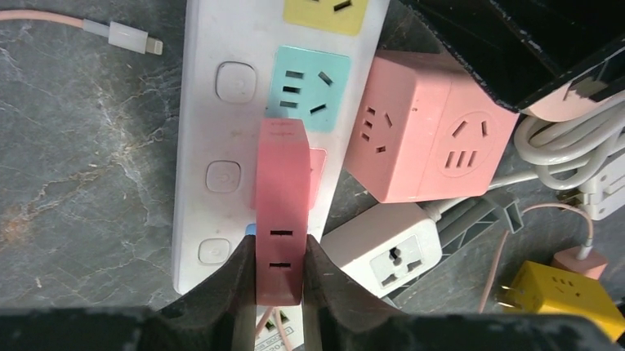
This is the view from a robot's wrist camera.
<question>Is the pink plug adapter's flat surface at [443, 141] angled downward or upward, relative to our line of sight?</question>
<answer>down</answer>
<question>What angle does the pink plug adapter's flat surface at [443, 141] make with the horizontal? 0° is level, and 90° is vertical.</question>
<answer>1°</answer>
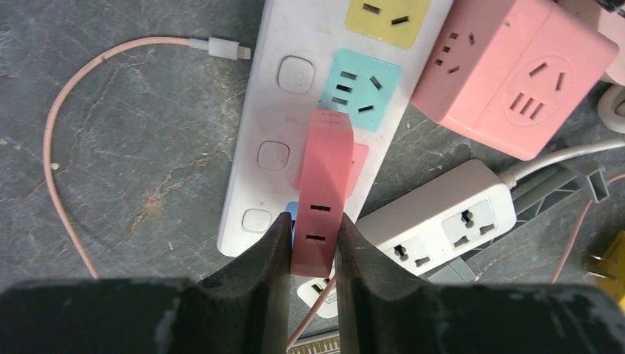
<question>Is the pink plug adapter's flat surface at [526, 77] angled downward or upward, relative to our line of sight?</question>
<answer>down</answer>
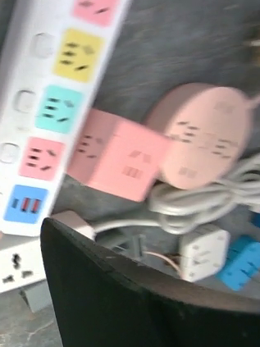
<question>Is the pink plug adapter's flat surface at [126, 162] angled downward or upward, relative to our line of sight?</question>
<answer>down</answer>
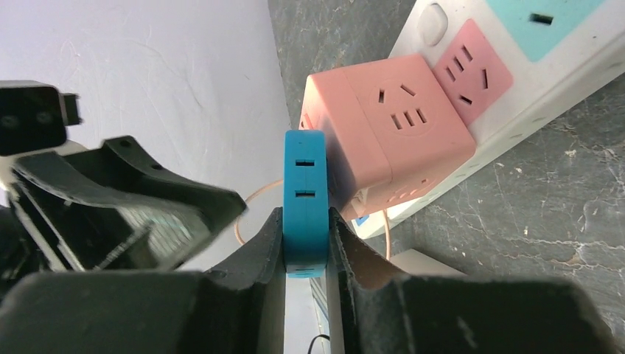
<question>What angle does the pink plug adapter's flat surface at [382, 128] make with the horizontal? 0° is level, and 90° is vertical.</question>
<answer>88°</answer>
